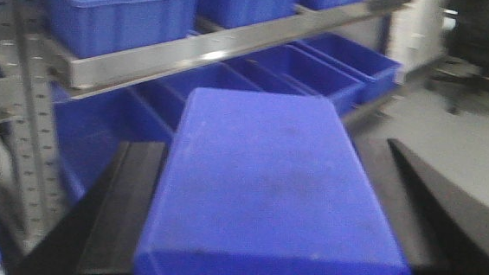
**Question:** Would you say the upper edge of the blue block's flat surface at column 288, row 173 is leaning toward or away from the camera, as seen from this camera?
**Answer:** Away.

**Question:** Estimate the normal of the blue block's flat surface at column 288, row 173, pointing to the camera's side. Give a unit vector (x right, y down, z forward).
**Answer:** x=0.04, y=-0.84, z=-0.54

